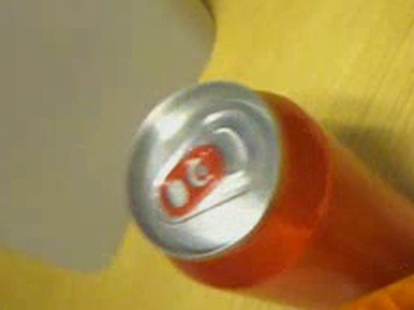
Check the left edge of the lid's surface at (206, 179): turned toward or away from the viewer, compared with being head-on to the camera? away
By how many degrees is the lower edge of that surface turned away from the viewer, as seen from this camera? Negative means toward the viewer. -21
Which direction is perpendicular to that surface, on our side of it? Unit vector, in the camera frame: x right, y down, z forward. [-0.56, -0.34, -0.76]
